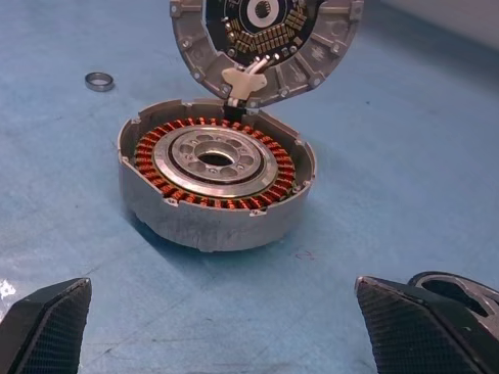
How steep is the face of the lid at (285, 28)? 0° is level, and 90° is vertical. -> 66°.
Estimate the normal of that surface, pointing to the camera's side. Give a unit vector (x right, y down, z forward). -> (-0.05, 0.22, -0.97)
